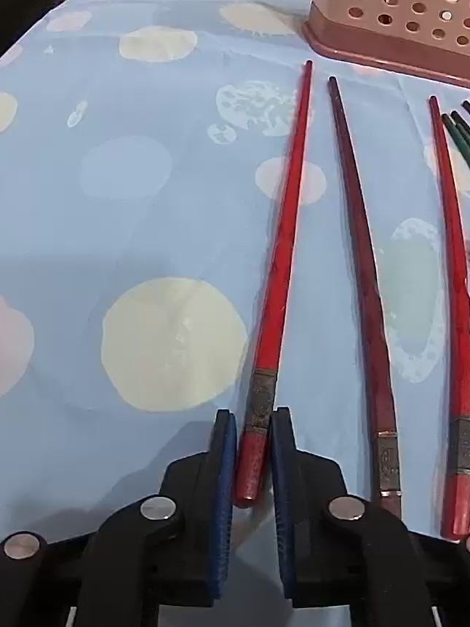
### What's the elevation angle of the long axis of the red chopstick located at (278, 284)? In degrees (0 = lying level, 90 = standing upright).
0 degrees

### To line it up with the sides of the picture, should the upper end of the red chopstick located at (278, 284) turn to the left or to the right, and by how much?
Turn it 8 degrees to the left

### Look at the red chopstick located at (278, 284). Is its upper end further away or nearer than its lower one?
Further away

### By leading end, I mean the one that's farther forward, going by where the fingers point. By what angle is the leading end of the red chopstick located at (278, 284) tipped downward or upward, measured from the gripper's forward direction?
42 degrees upward

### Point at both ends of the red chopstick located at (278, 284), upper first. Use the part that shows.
(309, 60) and (243, 507)

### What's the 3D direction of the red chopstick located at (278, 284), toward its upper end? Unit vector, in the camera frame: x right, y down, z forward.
x=0.17, y=-0.85, z=0.51

